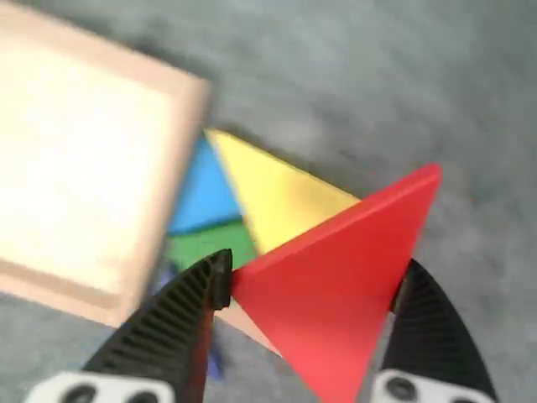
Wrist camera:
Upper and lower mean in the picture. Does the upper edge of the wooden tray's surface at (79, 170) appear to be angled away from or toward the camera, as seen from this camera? toward
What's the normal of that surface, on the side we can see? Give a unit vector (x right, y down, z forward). [0.03, 0.33, -0.94]
